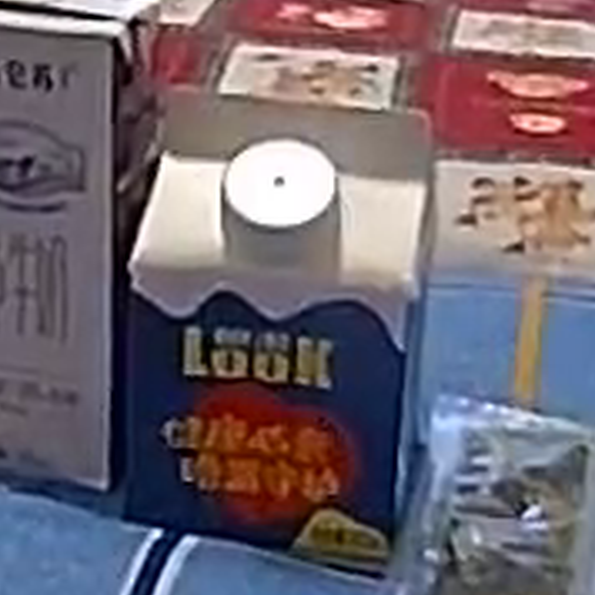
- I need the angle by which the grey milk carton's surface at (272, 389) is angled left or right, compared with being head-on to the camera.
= 9° left
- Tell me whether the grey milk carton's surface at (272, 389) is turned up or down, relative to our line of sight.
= down
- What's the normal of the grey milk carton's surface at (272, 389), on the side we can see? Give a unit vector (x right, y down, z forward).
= [-0.13, 0.34, -0.93]
